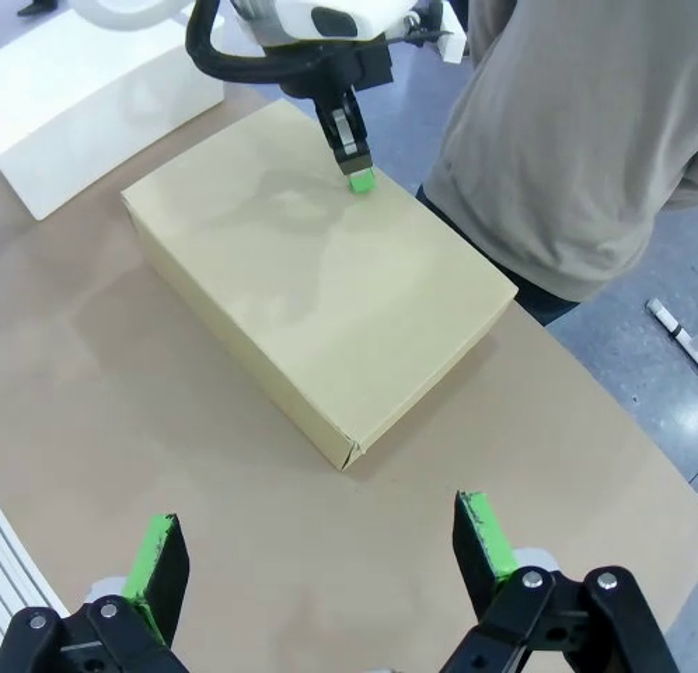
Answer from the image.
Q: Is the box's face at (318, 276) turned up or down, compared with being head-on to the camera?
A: Up
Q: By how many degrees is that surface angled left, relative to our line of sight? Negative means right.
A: -3
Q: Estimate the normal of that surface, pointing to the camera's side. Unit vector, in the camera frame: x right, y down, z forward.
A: x=0.10, y=-0.41, z=-0.91
